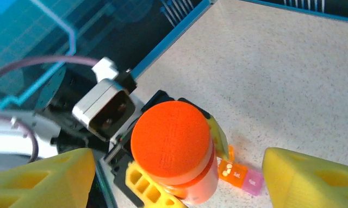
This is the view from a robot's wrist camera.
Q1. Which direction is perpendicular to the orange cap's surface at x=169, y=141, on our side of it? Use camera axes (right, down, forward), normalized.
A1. (-0.19, -0.48, -0.85)

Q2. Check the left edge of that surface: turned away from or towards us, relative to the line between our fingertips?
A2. Away from us.

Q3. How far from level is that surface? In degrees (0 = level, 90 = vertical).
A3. 18°.

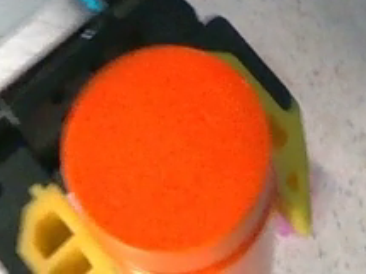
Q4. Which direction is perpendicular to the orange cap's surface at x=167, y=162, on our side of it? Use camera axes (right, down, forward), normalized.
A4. (-0.05, -0.31, -0.95)

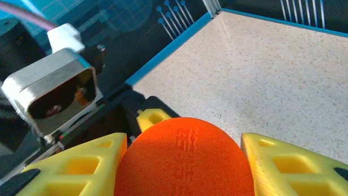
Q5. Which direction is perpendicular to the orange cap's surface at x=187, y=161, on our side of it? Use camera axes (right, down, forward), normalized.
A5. (-0.01, -0.57, -0.82)

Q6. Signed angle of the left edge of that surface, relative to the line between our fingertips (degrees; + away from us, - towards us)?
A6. -2

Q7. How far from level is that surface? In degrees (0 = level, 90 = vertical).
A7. 29°.

